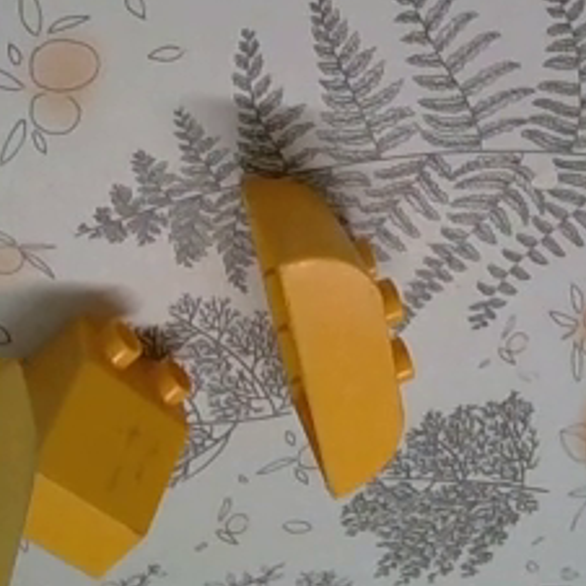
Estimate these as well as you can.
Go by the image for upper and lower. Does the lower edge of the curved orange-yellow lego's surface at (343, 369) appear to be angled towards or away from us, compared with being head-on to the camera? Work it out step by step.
Normal (right, down, forward): [0.26, 0.56, -0.79]
Result: away
